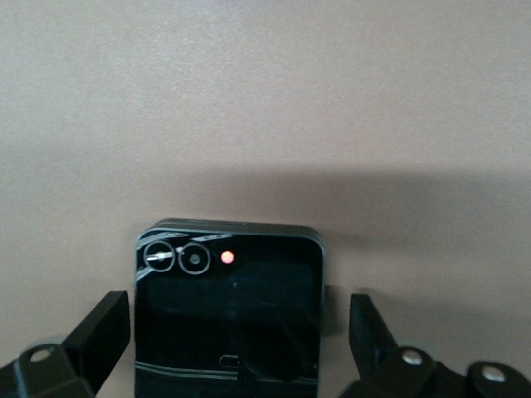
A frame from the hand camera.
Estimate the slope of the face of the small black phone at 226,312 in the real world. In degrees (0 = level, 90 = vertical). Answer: 3 deg
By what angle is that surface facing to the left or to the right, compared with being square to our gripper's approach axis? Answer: Left by 2 deg
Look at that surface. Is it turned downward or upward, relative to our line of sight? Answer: Down
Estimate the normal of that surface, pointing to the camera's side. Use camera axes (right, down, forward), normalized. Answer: [-0.03, 0.14, -0.99]
